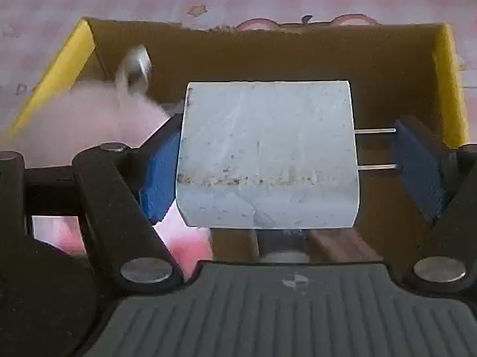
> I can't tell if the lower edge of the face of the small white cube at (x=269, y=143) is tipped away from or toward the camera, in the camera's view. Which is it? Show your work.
Normal (right, down, forward): (-0.10, -0.46, -0.88)
Result: toward the camera
